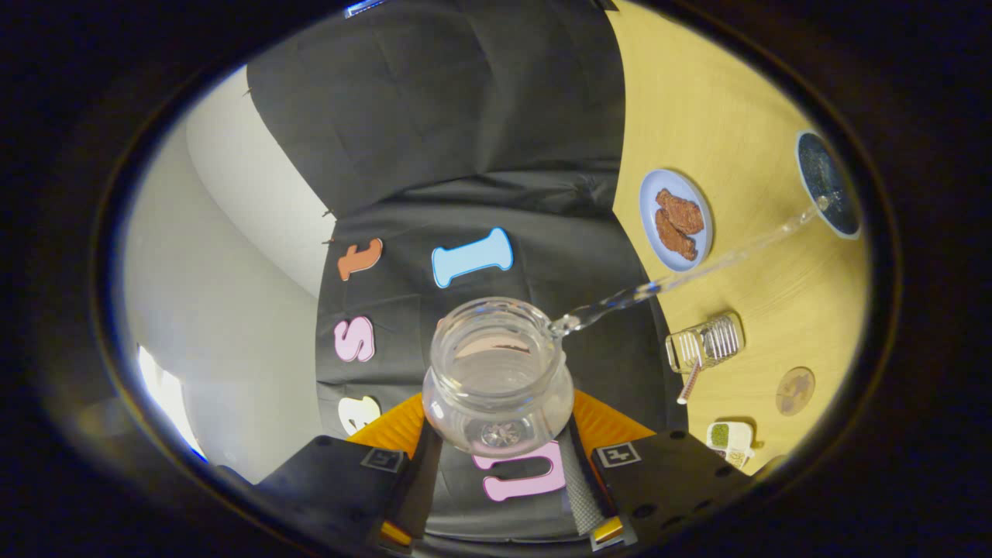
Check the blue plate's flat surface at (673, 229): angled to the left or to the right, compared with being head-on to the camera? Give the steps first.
Normal (right, down, forward): (-0.95, 0.24, 0.19)
Result: left
